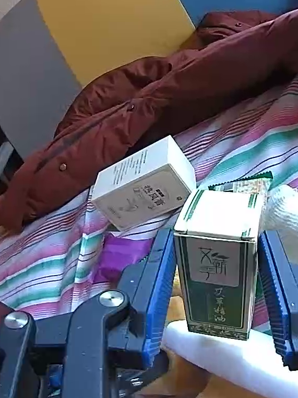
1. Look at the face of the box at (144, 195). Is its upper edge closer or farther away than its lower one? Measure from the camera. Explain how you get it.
Normal (right, down, forward): x=-0.07, y=0.66, z=-0.75
Result: Closer.
